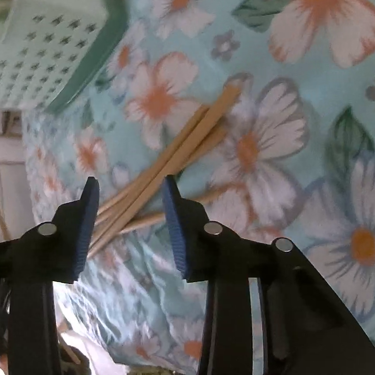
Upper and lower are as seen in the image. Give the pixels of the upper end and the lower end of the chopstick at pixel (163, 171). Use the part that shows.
(232, 82) and (88, 255)
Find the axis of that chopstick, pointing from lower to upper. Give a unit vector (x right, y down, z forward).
x=0.58, y=-0.59, z=-0.57
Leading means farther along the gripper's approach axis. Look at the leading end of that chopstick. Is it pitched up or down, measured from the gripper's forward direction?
Down.
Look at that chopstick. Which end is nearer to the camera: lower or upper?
Upper.
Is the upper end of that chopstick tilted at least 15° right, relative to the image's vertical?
Yes.
